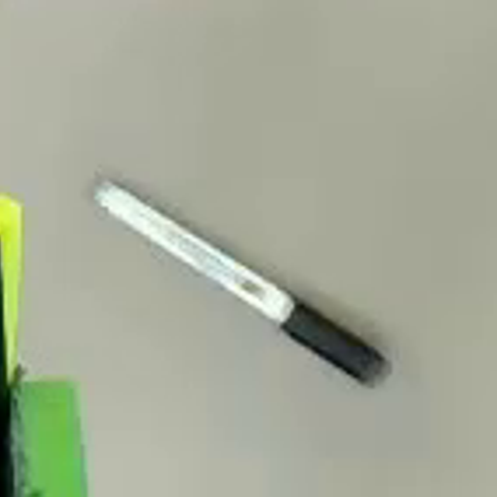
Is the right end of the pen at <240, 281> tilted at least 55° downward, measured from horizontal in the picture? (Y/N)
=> N
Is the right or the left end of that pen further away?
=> the right end
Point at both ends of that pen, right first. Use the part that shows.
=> <384, 375> and <96, 187>
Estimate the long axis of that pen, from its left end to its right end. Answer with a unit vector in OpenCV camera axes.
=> [0.83, 0.54, 0.16]
